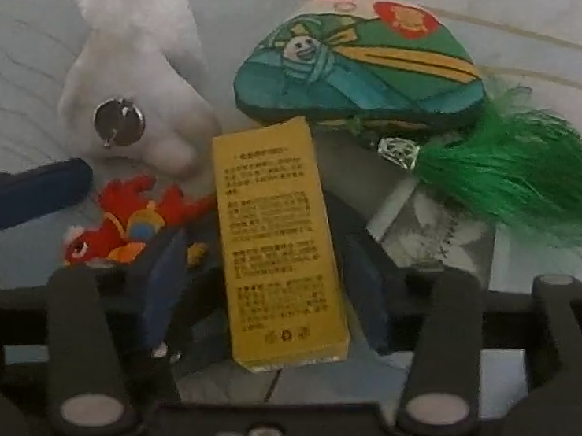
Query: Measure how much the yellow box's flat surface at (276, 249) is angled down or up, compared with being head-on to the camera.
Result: Up by 19 degrees.
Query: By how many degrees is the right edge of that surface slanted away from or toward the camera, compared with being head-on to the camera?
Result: Toward by 7 degrees.
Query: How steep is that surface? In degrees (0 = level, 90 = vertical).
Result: 3 degrees.
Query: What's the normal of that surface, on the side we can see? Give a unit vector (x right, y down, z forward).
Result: (-0.10, -0.37, -0.93)
